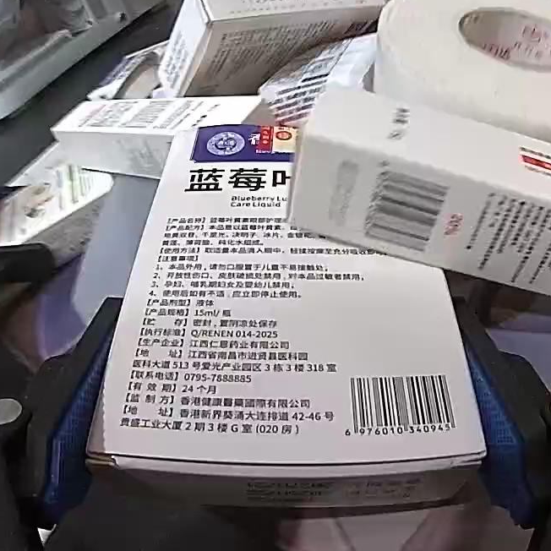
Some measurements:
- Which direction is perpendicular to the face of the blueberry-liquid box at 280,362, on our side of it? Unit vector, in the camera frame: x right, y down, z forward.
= x=0.03, y=-0.64, z=-0.77
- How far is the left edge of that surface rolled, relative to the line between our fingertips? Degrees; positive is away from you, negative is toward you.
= -2
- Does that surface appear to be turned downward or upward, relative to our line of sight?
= Up
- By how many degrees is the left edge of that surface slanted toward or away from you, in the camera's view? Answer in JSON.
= {"direction": "toward", "degrees": 2}
